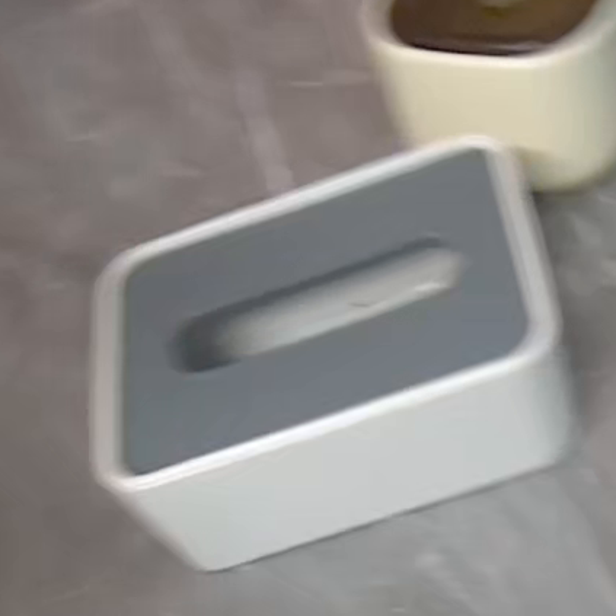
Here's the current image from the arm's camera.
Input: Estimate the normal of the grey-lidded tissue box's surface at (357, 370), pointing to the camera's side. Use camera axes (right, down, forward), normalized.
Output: x=-0.39, y=-0.68, z=-0.63
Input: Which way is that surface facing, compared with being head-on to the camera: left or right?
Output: Left
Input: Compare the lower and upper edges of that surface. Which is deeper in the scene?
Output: Upper
